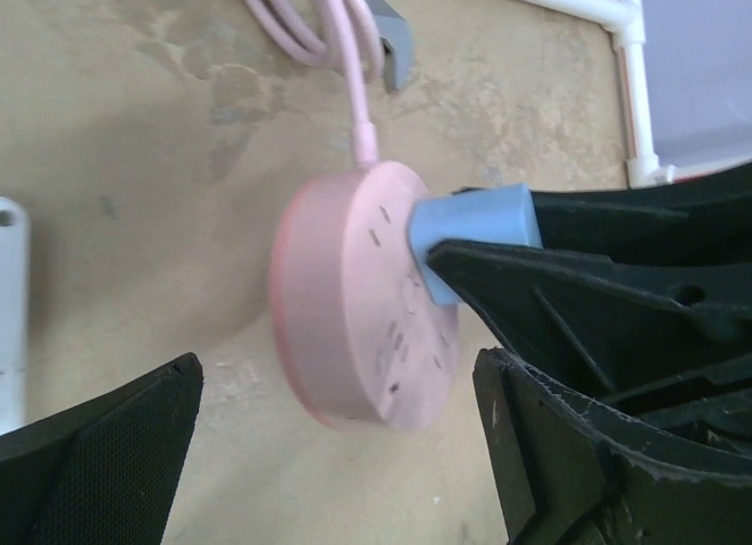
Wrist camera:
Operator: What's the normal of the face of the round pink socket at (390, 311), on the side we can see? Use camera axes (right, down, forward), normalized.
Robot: [0.83, -0.09, -0.54]
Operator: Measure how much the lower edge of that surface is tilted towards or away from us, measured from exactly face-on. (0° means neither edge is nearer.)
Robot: Towards by 6 degrees.
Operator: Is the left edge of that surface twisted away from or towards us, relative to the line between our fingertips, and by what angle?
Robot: Towards by 55 degrees.
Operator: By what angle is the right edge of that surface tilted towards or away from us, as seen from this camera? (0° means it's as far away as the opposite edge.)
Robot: Away by 58 degrees.
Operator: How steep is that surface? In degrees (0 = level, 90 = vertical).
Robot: 16 degrees.
